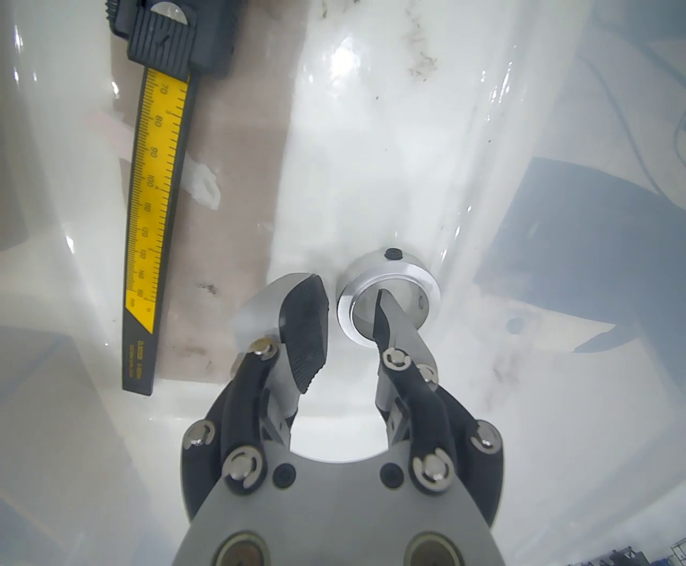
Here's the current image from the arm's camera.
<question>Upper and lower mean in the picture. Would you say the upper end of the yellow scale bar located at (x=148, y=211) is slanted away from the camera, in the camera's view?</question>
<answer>No</answer>
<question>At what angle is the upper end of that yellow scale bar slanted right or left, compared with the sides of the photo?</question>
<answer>6 degrees right</answer>
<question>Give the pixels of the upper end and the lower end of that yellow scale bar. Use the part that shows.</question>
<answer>(x=166, y=74) and (x=138, y=333)</answer>
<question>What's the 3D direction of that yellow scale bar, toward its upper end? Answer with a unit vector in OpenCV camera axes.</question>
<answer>x=0.43, y=-0.80, z=-0.41</answer>
